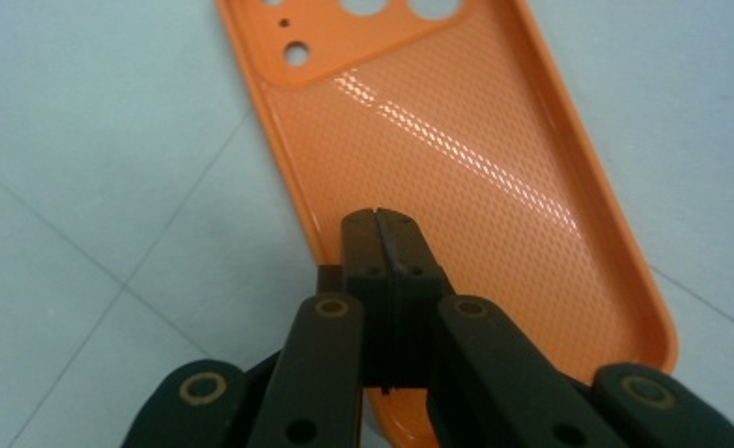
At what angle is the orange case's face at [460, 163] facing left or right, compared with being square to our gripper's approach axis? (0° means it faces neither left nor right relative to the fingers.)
7 degrees left
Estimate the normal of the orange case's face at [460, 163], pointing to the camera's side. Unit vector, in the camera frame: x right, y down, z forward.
[-0.04, -0.05, -1.00]
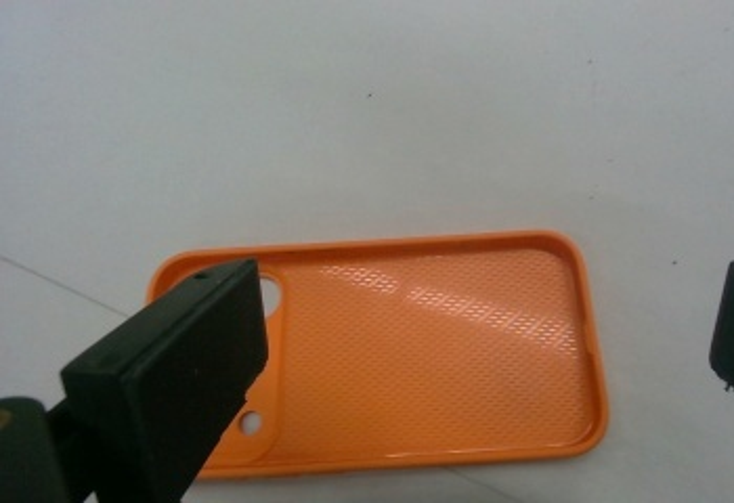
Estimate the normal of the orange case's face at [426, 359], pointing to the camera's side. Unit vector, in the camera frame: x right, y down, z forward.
[-0.20, -0.33, -0.92]
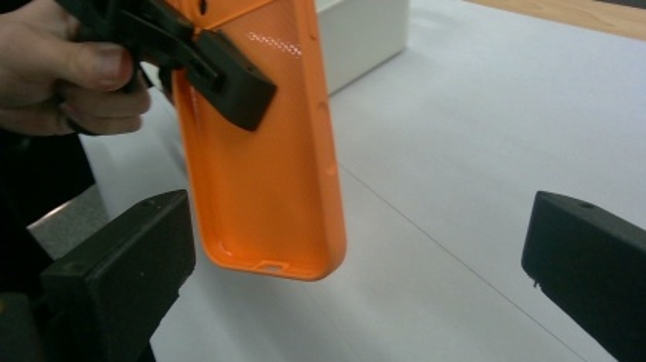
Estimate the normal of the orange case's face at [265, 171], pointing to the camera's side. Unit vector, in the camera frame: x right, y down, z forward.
[-0.47, 0.19, -0.86]
